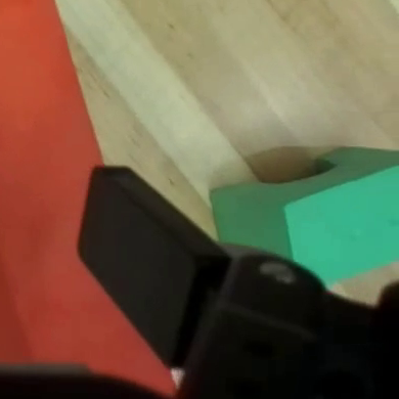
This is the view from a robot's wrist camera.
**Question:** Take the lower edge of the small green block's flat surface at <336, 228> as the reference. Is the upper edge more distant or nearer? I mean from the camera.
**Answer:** nearer

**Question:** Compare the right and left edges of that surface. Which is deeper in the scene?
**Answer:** the right edge

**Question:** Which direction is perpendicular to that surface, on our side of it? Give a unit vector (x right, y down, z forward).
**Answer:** x=0.63, y=0.12, z=-0.76

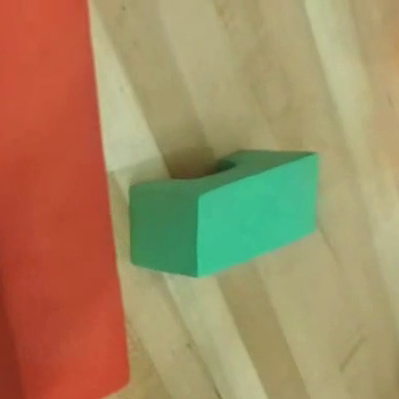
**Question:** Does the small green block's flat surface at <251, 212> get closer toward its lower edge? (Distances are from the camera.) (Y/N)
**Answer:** N

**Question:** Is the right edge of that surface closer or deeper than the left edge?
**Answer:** deeper

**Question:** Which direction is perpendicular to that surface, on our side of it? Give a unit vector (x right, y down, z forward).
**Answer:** x=0.76, y=0.12, z=-0.64

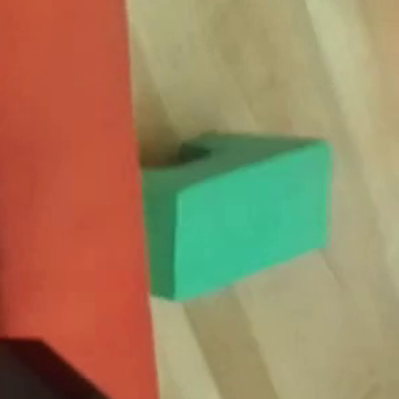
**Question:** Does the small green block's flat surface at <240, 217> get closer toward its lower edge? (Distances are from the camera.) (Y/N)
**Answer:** N

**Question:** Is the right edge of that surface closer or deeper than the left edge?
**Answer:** deeper

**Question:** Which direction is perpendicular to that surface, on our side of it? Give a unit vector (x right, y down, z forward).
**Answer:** x=0.83, y=0.14, z=-0.55

